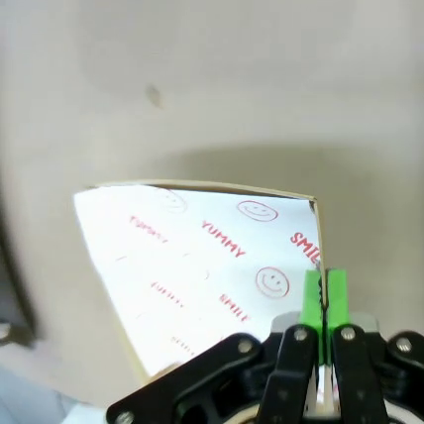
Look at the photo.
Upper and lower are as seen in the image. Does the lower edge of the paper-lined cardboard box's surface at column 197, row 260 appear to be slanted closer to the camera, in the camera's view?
No.
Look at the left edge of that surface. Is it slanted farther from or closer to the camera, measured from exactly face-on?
Farther from the camera.
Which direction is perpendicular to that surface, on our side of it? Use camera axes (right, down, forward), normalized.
(-0.34, 0.41, -0.84)
